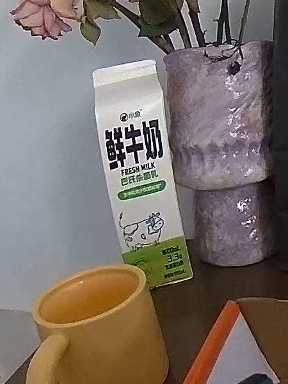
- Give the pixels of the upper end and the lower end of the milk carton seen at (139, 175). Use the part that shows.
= (125, 63) and (163, 286)
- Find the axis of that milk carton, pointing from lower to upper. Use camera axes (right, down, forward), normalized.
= (-0.21, -0.96, -0.18)
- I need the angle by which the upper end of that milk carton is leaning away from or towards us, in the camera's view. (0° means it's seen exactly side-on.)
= 9° towards
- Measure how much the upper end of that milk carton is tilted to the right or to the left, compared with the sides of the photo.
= 10° left
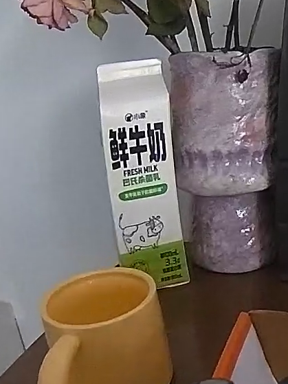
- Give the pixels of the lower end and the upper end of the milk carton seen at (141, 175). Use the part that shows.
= (157, 289) and (134, 60)
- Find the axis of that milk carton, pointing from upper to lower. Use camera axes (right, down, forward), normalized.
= (0.13, 0.97, 0.22)
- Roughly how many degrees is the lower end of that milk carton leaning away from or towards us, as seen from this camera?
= 11° away
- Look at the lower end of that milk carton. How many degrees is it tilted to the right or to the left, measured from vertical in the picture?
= 6° right
